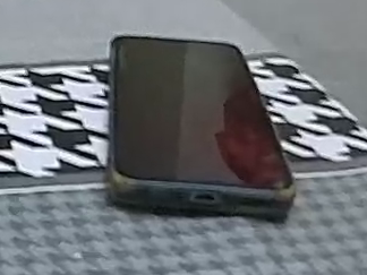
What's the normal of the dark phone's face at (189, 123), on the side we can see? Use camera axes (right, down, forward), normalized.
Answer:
[0.11, -0.88, -0.47]
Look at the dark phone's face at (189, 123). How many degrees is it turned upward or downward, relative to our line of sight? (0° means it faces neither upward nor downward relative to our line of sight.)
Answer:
63° upward
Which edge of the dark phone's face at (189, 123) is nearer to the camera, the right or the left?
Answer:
the left edge
